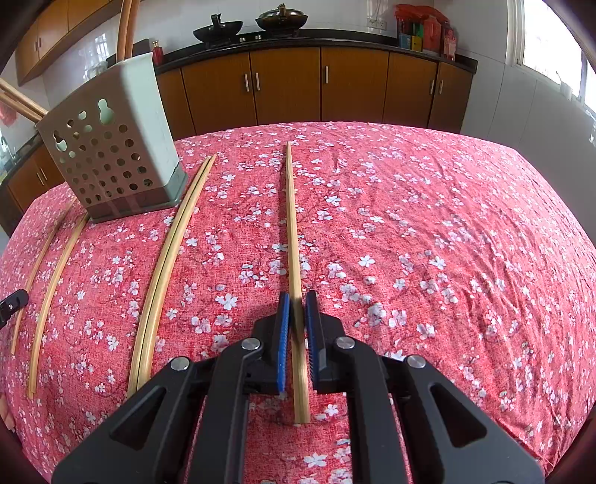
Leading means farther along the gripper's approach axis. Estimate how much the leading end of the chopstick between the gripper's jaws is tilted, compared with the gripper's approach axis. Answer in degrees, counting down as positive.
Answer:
-34
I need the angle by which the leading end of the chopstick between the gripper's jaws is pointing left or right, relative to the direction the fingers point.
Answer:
4° left.
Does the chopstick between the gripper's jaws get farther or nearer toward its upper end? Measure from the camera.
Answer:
Farther.
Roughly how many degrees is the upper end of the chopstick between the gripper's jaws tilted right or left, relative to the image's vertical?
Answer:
3° left.
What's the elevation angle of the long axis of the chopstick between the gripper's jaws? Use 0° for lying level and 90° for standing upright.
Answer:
1°.
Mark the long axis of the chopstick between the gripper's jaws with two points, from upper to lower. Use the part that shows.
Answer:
(287, 142) and (303, 424)
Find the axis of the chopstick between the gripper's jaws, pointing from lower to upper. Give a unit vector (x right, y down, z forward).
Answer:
(-0.06, -0.75, 0.66)
